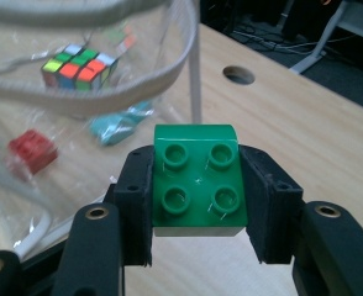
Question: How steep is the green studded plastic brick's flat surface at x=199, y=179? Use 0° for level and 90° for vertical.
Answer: 18°

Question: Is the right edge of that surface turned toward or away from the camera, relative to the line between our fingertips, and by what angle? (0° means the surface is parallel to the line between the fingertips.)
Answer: 0°

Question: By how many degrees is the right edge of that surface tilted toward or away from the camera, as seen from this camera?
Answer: 6° away

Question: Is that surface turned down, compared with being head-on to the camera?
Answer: no

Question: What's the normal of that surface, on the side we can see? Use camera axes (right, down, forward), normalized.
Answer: (0.03, -0.41, -0.91)

